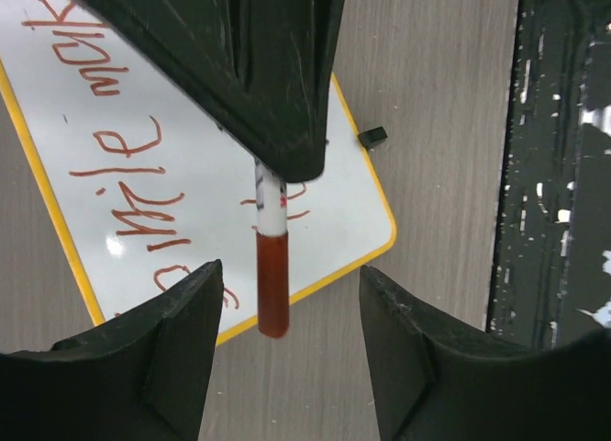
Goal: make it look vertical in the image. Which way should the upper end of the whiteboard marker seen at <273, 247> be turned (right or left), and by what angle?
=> Turn it 1 deg right.
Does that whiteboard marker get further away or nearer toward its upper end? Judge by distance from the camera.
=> Nearer.
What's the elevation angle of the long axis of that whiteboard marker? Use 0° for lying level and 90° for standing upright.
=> 20 deg.
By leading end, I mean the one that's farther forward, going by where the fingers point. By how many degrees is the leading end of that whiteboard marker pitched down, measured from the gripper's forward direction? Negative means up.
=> -64
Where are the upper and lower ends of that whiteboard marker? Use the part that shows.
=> <271, 159> and <274, 337>
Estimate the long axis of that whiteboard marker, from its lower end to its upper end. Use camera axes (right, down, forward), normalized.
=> (0.02, -0.92, -0.40)
